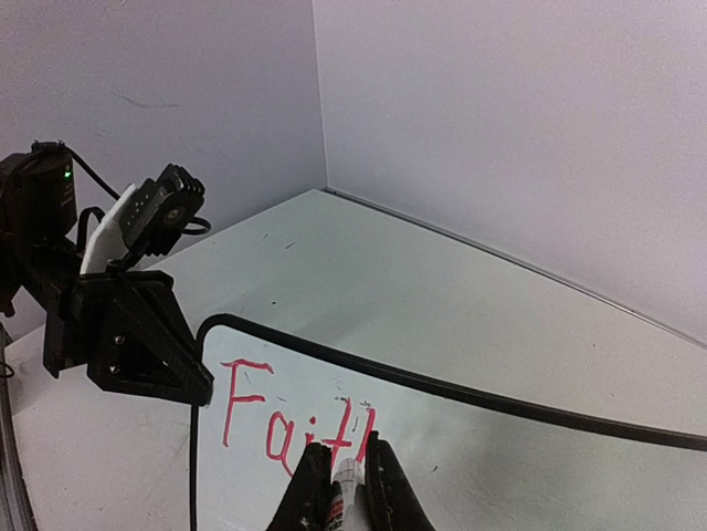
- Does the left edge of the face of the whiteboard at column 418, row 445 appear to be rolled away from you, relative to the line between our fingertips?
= yes
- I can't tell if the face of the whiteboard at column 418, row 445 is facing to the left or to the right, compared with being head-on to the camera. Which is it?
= to the left
